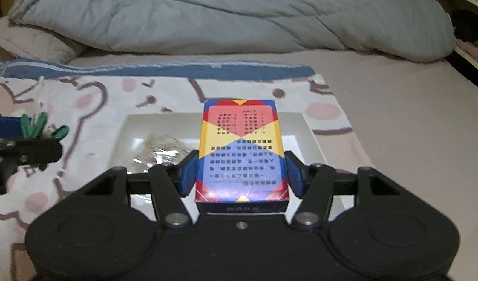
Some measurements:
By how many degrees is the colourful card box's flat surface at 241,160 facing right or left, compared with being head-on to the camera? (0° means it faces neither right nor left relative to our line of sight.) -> left by 2 deg
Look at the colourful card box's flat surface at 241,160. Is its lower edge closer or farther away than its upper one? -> closer
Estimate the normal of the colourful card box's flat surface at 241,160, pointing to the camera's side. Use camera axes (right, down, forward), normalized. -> (-0.04, -0.55, -0.83)
